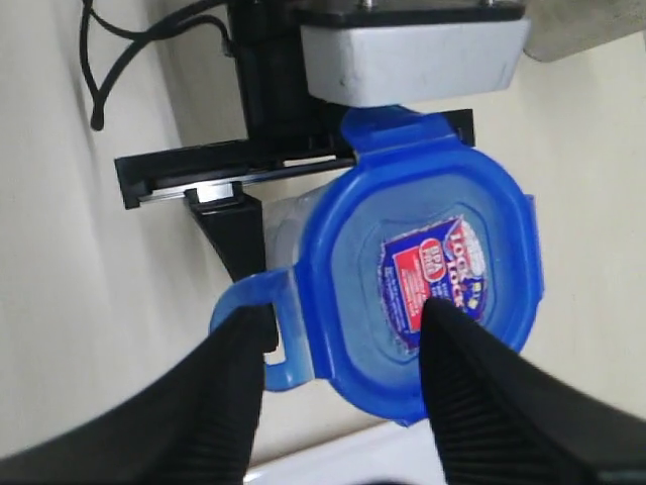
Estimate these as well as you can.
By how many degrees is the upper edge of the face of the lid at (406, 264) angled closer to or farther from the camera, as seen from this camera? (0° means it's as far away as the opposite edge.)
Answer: 5 deg closer
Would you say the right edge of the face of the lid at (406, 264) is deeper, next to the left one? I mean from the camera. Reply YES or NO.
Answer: YES
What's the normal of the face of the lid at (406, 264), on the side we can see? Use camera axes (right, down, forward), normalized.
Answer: [0.38, 0.04, -0.93]
